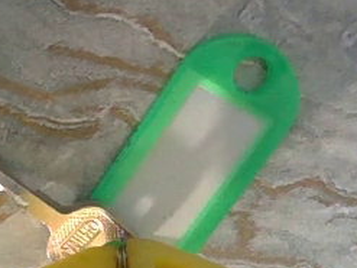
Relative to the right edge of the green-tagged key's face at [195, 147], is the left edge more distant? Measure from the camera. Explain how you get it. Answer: Normal (right, down, forward): x=0.19, y=0.40, z=-0.90
Result: No.
